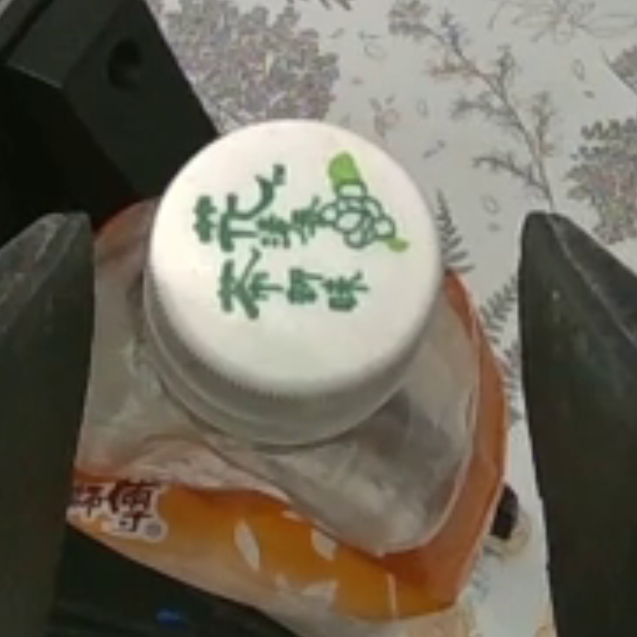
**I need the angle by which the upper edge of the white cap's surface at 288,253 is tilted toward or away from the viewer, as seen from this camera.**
Away by 19 deg

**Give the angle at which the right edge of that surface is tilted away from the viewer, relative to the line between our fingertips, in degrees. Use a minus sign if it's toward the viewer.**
1

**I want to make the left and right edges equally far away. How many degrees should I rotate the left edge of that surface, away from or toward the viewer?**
0 deg

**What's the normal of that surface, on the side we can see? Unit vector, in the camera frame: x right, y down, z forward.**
(0.01, -0.28, -0.96)

